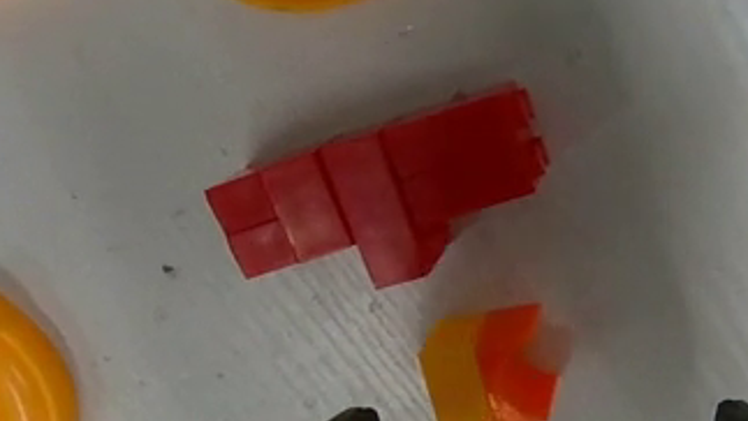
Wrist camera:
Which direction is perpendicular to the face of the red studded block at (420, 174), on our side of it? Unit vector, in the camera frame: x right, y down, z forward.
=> x=-0.24, y=0.21, z=-0.95
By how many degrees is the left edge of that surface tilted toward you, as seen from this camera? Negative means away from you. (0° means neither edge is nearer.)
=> -11
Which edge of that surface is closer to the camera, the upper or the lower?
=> Upper
